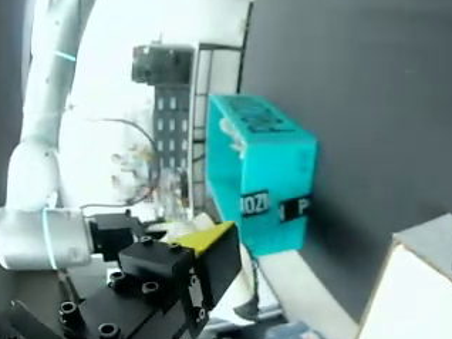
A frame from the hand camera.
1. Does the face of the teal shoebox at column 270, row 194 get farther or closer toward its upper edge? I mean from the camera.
closer
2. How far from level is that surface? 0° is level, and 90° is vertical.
90 degrees
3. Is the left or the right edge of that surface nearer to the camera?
left
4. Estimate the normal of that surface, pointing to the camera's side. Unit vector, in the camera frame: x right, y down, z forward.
(0.24, 0.42, -0.87)
